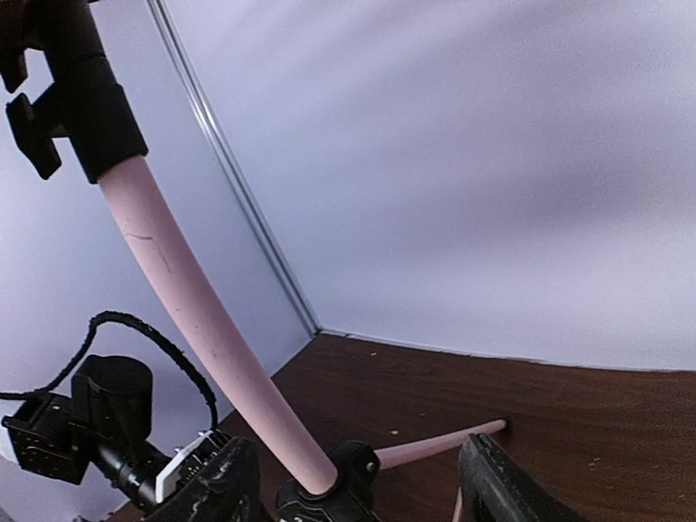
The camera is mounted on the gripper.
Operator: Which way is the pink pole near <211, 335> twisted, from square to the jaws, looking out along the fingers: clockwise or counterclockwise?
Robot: counterclockwise
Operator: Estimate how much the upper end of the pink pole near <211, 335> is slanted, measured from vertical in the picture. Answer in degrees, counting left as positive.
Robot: 33
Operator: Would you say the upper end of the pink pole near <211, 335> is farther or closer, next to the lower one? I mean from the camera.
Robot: closer
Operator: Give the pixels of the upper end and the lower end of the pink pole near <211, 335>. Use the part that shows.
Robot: <117, 165> and <329, 489>
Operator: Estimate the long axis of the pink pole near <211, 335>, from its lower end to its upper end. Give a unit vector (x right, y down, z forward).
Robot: (-0.39, -0.86, -0.34)
